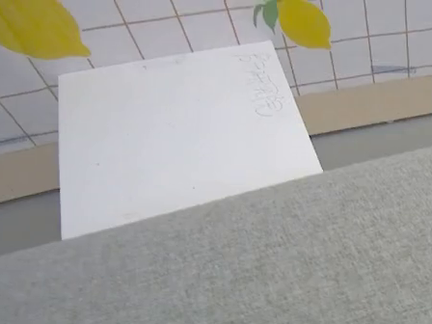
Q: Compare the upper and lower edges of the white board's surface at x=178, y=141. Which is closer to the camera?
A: lower
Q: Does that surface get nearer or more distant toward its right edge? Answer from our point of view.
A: nearer
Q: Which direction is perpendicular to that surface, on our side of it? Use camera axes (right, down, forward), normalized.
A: [-0.29, -0.70, -0.65]
